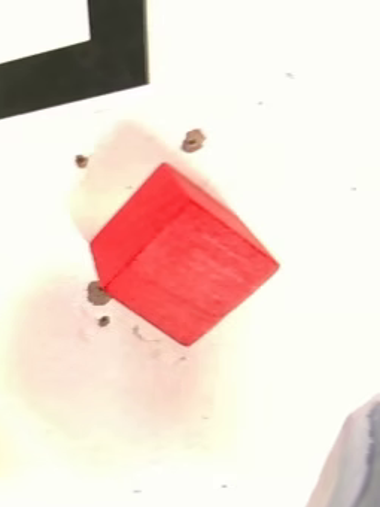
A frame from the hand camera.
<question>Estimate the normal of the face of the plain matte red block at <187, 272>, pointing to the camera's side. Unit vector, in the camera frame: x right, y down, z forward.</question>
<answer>[0.28, 0.38, -0.88]</answer>
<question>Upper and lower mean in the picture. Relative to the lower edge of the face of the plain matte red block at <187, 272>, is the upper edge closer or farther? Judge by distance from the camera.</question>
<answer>Closer</answer>
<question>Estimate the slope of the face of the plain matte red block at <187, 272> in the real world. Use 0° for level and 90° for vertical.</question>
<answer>2°</answer>
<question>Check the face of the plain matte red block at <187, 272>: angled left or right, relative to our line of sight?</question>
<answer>Right</answer>
